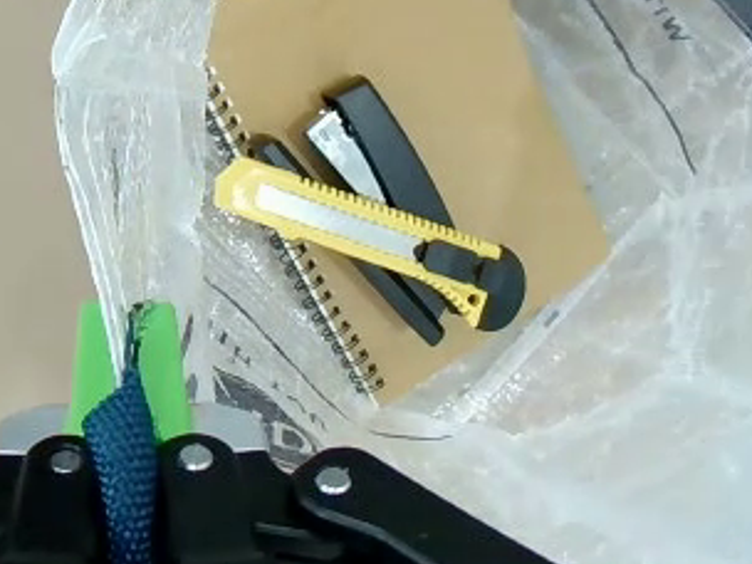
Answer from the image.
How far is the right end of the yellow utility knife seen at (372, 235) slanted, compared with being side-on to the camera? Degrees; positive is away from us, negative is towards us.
29
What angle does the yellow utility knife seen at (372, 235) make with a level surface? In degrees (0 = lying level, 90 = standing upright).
7 degrees.
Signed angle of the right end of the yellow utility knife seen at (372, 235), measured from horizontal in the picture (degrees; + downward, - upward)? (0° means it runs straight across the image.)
22
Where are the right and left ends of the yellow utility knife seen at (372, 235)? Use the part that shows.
(525, 296) and (219, 172)
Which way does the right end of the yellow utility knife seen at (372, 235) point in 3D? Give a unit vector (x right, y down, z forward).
[0.81, 0.31, 0.49]
